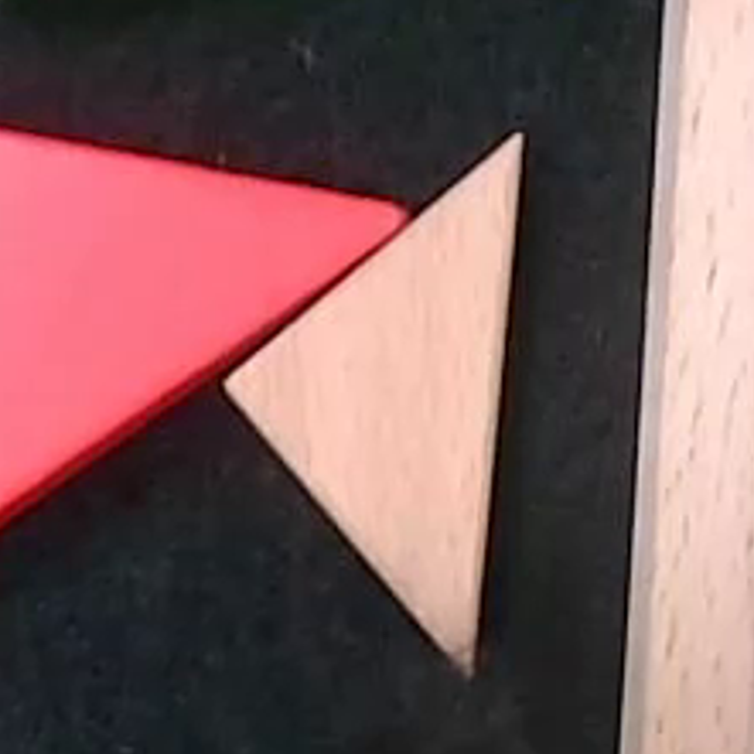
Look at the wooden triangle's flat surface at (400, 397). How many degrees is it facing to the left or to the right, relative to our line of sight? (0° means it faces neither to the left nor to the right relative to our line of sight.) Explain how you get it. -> Normal (right, down, forward): x=0.06, y=-0.08, z=-1.00
Result: 4° right
